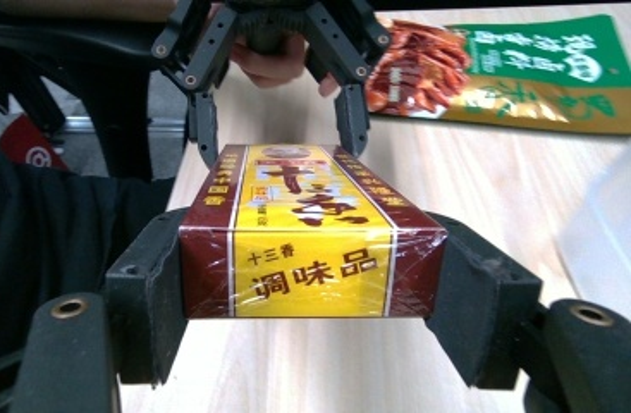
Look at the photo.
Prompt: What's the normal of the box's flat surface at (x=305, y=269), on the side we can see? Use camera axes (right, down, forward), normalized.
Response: [0.16, 0.25, -0.95]

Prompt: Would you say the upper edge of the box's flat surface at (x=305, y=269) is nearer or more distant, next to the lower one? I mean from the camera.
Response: Nearer.

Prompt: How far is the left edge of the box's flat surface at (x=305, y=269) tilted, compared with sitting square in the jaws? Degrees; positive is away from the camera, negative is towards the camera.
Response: -2

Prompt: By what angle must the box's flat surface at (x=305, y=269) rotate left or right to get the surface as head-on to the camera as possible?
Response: Turn it left by 8 degrees.

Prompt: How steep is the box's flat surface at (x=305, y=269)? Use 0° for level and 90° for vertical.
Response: 49 degrees.

